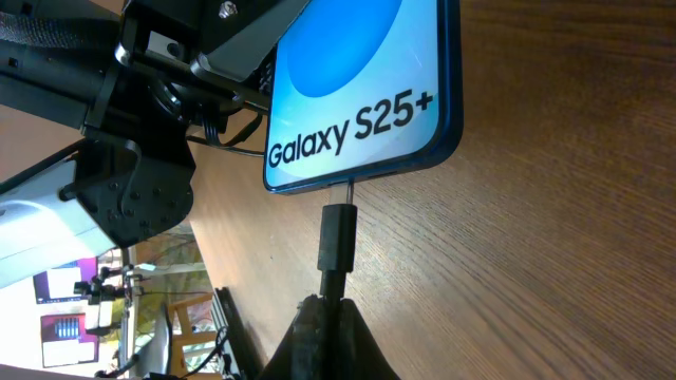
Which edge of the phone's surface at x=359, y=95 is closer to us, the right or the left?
right

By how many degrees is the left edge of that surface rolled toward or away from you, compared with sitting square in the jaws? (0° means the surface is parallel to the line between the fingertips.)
47 deg away

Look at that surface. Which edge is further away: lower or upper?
upper

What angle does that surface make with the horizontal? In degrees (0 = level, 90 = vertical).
10 deg

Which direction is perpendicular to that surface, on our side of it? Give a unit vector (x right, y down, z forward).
[-0.72, -0.16, -0.67]

